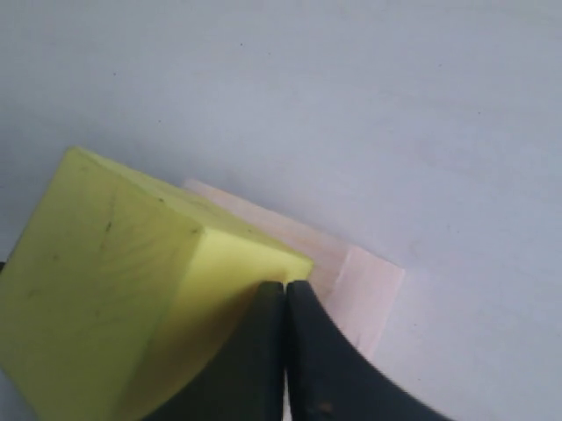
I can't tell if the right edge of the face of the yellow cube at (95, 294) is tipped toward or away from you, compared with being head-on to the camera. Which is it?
Toward me

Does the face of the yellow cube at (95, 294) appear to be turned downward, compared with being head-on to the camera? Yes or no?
No

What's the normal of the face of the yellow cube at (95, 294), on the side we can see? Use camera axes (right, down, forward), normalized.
x=-0.46, y=-0.23, z=-0.86

